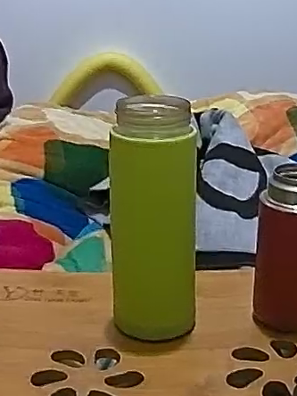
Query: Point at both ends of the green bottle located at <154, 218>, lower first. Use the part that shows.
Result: <156, 340> and <154, 95>
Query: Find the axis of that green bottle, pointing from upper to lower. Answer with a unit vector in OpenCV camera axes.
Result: x=0.00, y=0.94, z=0.35
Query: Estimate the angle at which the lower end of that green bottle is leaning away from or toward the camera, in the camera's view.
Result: Away from the camera by 24 degrees.
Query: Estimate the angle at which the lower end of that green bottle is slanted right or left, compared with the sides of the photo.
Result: 0 degrees.
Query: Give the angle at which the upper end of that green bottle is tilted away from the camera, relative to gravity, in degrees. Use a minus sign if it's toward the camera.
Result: 2
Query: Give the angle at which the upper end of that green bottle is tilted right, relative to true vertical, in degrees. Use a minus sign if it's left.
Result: 1
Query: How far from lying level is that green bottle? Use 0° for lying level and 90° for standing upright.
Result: 88 degrees.
